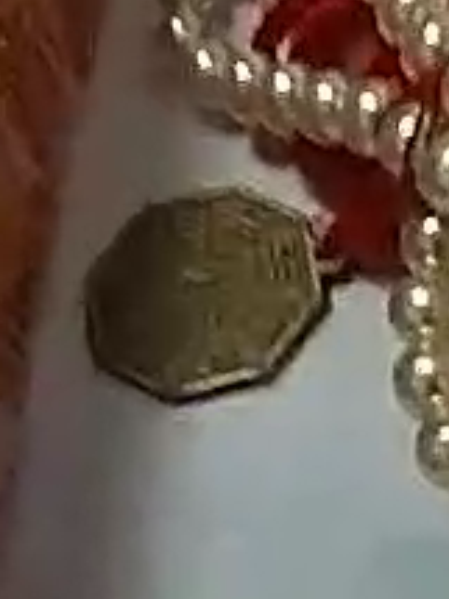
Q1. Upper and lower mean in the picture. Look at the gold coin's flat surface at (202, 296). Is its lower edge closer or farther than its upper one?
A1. closer

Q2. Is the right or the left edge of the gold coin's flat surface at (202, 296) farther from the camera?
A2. left

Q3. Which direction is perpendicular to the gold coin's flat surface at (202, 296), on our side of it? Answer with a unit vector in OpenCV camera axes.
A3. (-0.25, -0.54, -0.80)

